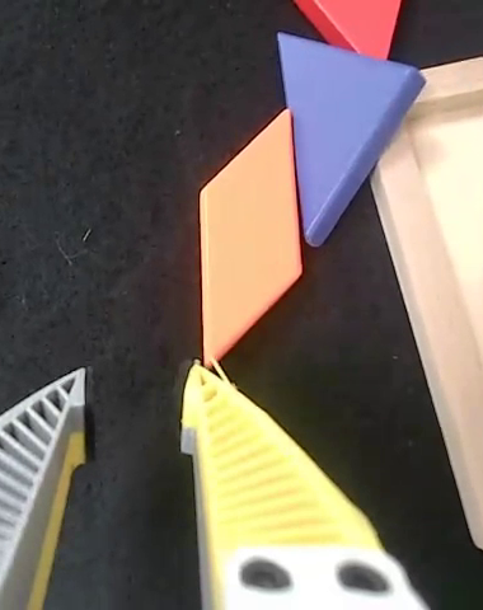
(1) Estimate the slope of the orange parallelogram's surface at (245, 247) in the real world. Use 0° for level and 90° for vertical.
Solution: 22 deg
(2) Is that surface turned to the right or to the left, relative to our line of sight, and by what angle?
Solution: left by 21 deg
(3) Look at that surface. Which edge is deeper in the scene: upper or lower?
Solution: upper
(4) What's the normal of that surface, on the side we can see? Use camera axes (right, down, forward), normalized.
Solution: [-0.34, -0.22, -0.91]
